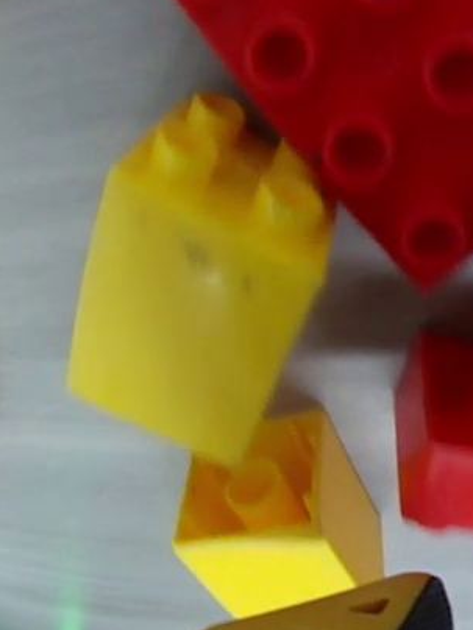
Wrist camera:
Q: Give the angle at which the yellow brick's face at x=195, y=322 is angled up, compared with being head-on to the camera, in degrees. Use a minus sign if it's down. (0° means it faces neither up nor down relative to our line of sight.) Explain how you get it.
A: Normal (right, down, forward): x=-0.20, y=0.52, z=-0.83
Result: -33
